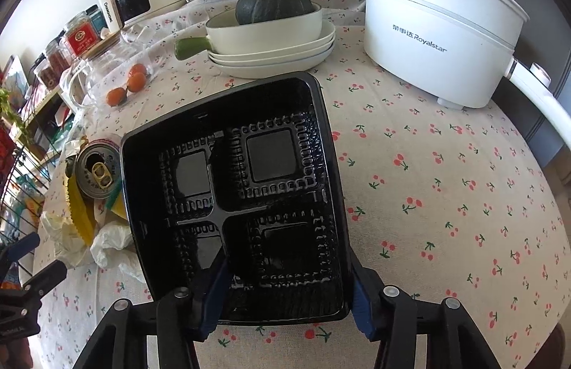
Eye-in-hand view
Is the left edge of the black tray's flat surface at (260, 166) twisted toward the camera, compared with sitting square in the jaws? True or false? False.
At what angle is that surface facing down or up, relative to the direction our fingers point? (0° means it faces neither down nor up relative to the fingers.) 15 deg up.
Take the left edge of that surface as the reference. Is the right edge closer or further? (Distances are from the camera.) Closer.
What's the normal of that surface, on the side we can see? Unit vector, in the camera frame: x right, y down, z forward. x=-0.16, y=-0.04, z=-0.99
